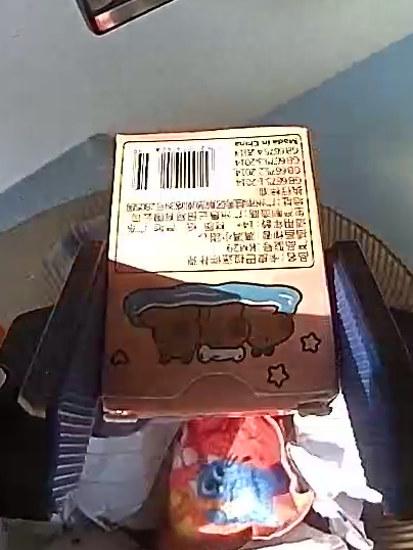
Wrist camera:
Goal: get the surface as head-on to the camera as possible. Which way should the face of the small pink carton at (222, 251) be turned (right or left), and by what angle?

Turn it right by 3 deg

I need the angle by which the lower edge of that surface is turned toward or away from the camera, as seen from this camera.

Toward by 22 deg

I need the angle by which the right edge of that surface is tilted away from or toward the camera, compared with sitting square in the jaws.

Toward by 4 deg

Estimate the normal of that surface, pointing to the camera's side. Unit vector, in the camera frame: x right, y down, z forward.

(-0.07, -0.34, -0.94)

